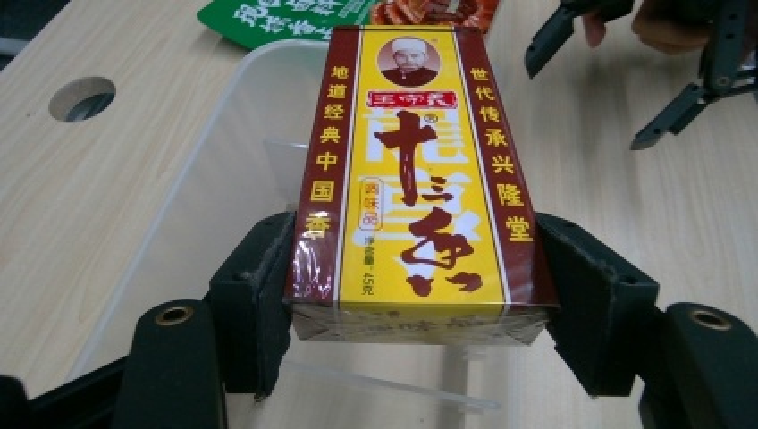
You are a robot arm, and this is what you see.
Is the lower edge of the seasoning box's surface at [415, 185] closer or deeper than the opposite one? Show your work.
Normal (right, down, forward): (0.00, -0.59, -0.81)
Result: closer
